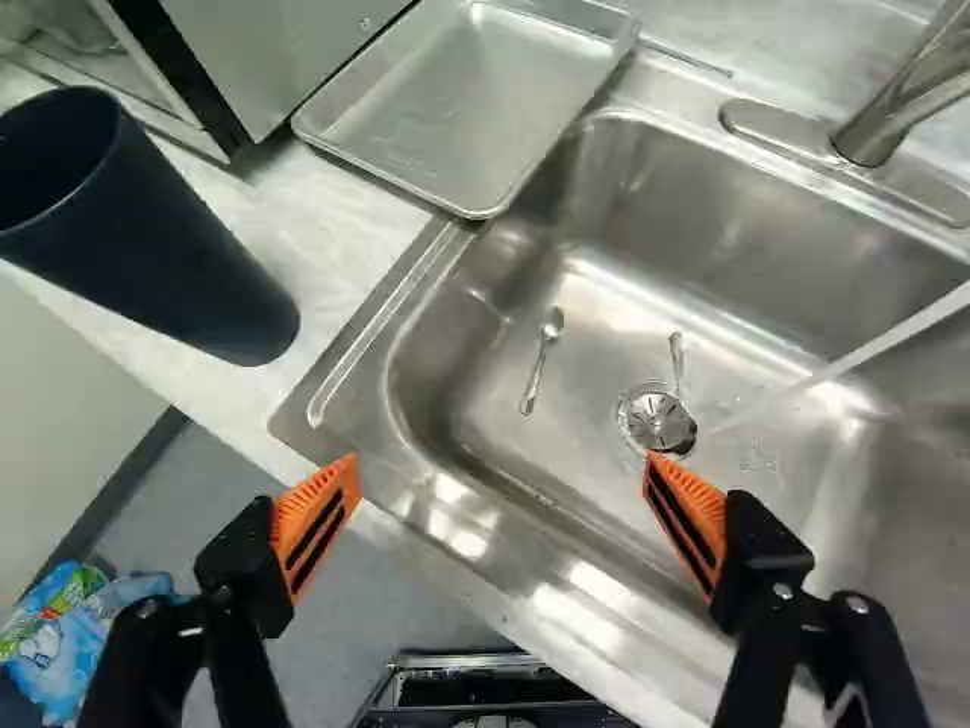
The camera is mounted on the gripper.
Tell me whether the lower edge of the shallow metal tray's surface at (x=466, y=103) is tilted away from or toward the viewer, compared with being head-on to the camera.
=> Toward the viewer.
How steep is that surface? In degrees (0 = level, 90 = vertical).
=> 2 degrees.
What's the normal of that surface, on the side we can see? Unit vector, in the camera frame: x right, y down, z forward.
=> [-0.05, -0.37, -0.93]
